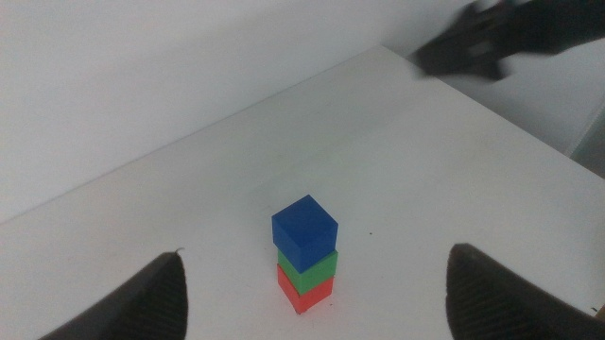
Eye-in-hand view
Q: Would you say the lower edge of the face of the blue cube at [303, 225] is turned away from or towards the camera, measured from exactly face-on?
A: Towards the camera.
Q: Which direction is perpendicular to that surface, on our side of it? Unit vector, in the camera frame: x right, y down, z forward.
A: [-0.07, -0.59, -0.80]
